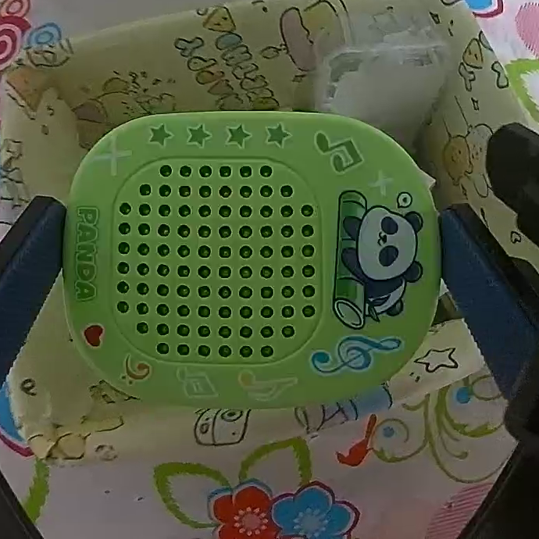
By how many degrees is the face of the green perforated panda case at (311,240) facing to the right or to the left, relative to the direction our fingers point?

left by 2°

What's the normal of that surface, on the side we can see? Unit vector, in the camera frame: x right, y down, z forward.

[0.03, 0.04, -1.00]

